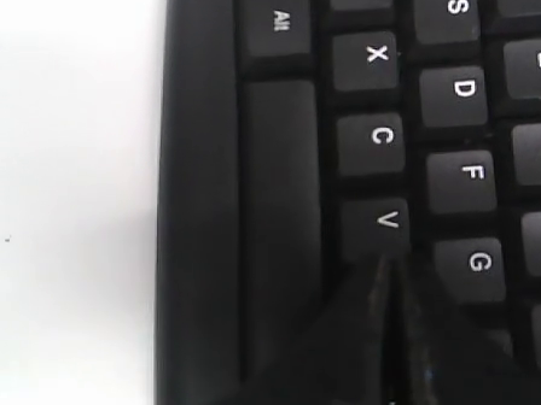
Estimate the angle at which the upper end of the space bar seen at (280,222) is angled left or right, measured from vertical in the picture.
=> Right by 1°.
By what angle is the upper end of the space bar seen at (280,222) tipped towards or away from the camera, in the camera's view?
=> Away from the camera by 4°.
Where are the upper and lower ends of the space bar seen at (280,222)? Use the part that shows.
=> (281,80) and (279,373)
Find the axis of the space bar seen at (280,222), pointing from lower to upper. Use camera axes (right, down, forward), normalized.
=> (0.00, -0.99, 0.10)
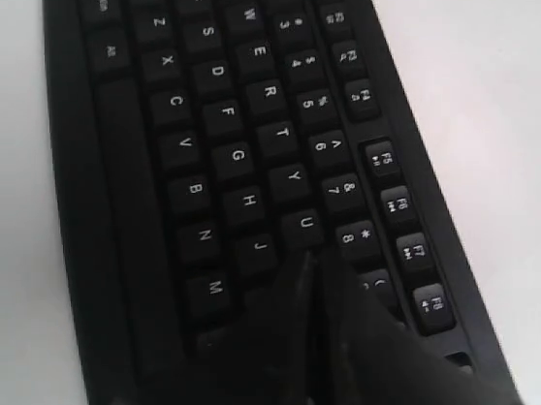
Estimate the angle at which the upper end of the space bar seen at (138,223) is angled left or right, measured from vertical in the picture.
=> Left by 10°.
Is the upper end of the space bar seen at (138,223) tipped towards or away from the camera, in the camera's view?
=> Away from the camera.
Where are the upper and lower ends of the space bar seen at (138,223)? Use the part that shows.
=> (112,80) and (163,369)
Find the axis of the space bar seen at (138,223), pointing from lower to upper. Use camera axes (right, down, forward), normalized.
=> (-0.25, -0.94, 0.24)
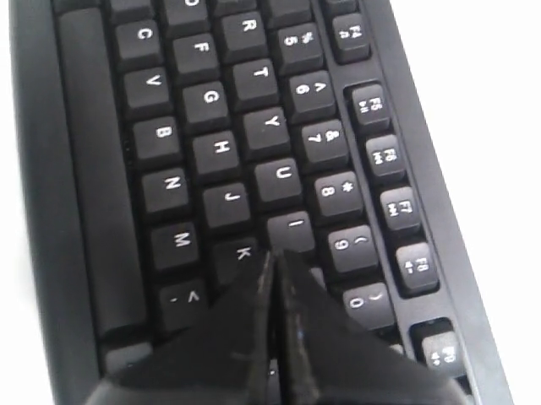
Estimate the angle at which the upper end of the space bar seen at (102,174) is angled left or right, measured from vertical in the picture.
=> Left by 8°.
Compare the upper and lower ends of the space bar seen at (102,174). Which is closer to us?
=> The lower end.
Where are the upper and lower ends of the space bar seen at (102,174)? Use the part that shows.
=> (77,8) and (123,331)
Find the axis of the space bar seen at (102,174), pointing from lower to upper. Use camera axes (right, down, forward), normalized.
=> (-0.21, -0.97, 0.14)
